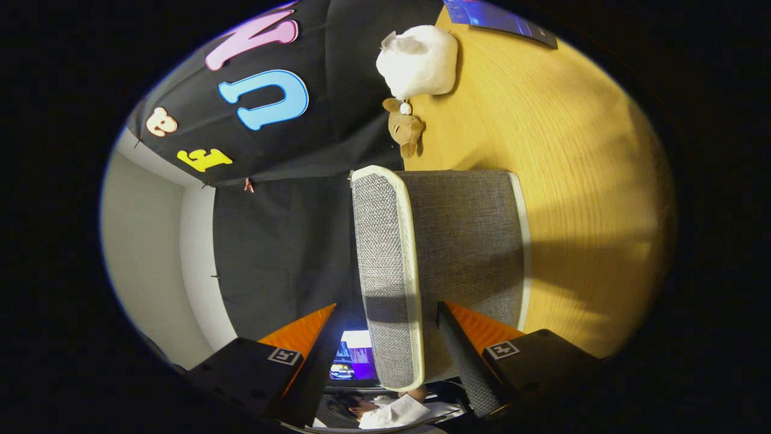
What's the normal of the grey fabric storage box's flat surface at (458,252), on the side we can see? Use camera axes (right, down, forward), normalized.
x=0.13, y=-0.18, z=-0.98
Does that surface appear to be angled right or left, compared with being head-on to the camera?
Right
